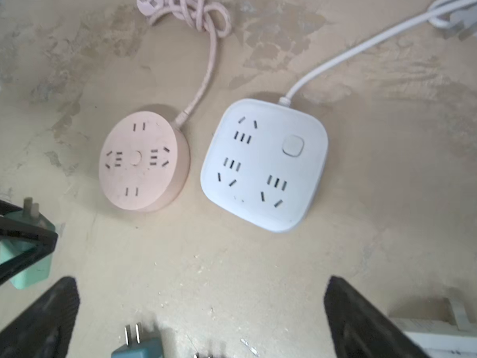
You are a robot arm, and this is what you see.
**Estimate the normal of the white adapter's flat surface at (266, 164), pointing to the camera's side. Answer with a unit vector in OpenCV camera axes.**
[-0.27, -0.17, -0.95]

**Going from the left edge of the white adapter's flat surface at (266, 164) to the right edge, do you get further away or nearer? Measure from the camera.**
nearer

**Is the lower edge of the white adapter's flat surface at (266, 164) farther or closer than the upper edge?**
closer

